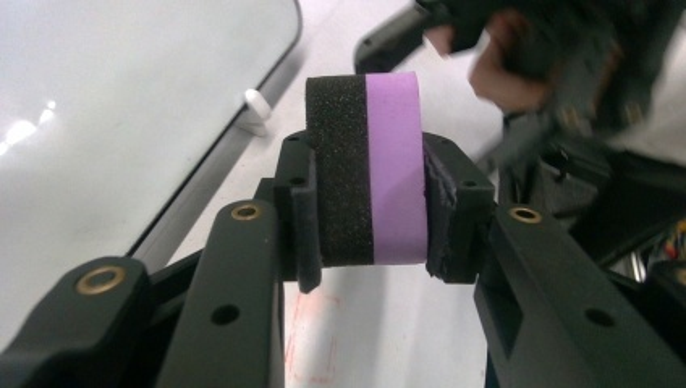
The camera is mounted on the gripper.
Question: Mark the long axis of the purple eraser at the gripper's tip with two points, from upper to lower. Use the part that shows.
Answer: [388, 72] and [402, 263]

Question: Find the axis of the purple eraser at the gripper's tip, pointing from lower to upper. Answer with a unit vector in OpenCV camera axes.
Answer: [-0.05, -0.99, 0.13]

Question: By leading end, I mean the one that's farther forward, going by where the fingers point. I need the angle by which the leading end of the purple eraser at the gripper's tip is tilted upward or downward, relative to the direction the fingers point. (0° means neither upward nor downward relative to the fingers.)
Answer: 65 degrees up

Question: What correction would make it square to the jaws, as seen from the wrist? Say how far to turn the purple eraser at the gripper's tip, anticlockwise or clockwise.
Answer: Turn it 3 degrees clockwise

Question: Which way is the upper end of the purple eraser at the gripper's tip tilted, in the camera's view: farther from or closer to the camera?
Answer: Farther

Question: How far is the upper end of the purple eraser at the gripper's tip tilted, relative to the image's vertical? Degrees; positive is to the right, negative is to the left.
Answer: -4

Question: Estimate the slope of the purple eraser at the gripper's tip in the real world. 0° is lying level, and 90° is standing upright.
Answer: 25 degrees

